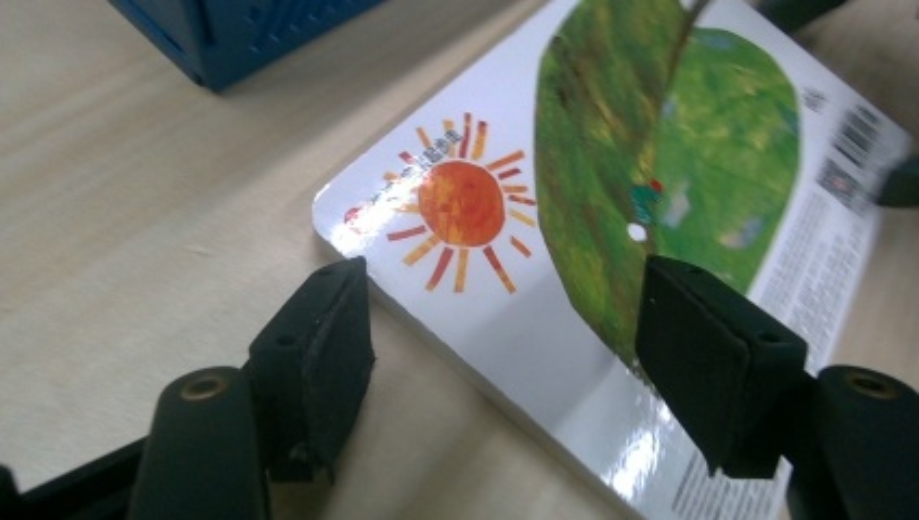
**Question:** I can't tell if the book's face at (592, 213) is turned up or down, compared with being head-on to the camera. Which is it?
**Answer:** Up.

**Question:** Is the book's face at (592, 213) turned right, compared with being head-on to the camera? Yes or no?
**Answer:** Yes.

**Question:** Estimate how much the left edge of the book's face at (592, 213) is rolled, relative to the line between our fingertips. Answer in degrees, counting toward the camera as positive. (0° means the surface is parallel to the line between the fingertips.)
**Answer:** 14

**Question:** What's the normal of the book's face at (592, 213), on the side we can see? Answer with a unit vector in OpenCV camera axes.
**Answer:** (0.23, -0.30, -0.92)

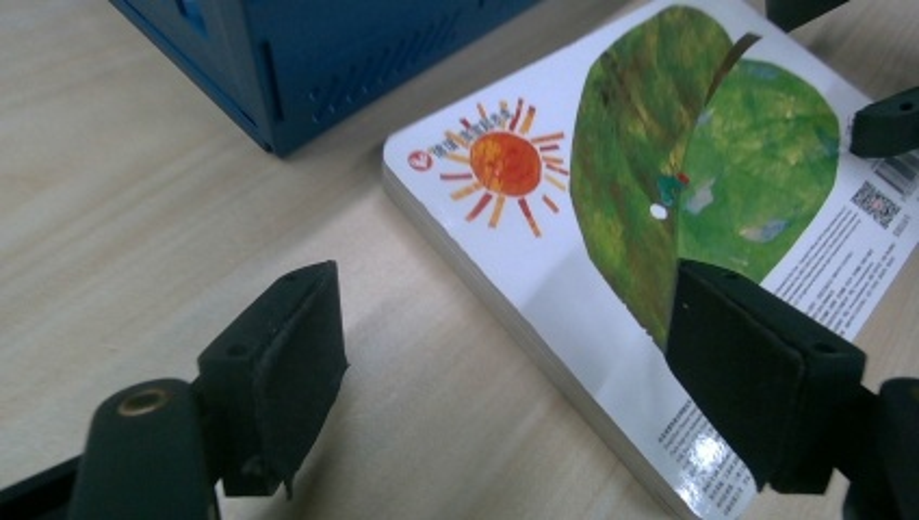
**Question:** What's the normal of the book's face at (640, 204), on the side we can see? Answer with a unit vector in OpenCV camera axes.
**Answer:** (0.17, -0.40, -0.90)

